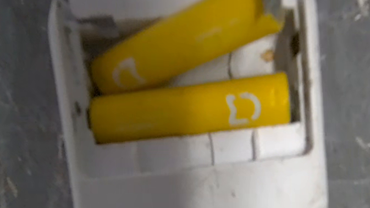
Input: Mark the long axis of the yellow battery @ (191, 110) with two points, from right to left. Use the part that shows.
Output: (289, 98) and (89, 122)
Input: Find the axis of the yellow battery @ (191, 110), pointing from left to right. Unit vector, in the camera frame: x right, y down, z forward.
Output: x=0.98, y=-0.12, z=-0.13
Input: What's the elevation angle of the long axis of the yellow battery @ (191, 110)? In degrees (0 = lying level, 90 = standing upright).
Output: 11 degrees.
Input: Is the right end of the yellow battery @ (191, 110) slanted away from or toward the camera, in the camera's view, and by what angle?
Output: Toward the camera by 7 degrees.
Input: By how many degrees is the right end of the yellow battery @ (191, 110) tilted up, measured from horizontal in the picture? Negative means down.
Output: 7
